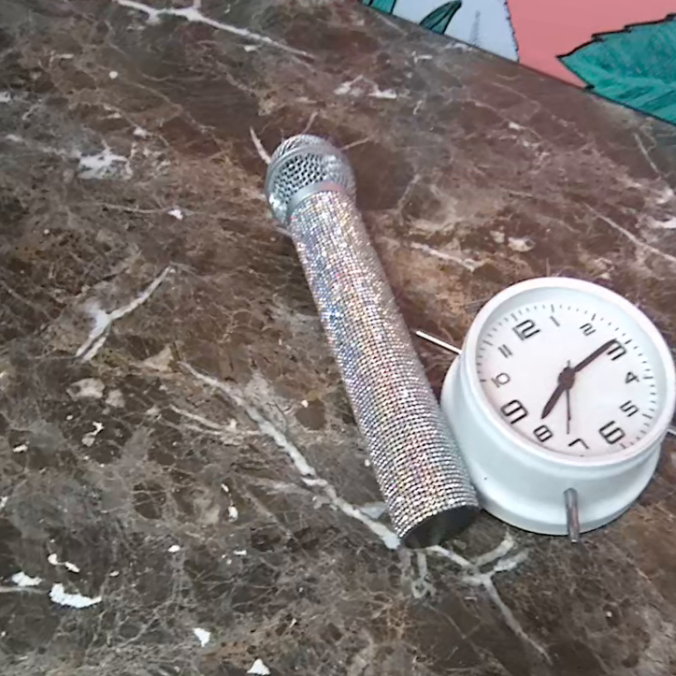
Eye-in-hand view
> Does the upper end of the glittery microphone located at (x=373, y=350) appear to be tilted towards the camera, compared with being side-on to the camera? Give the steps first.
Ends: upper (x=294, y=136); lower (x=443, y=539)
Axis, lower to upper (right, down, forward): [-0.27, -0.76, 0.59]
Result: No.
